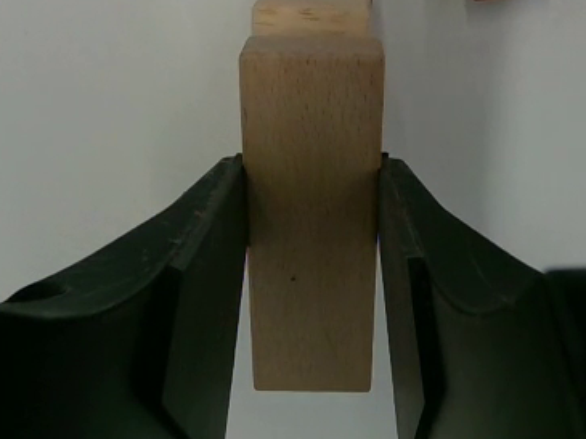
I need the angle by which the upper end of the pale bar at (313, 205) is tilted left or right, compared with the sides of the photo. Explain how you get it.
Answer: Ends: upper (318, 35); lower (307, 390)
Result: 2° right
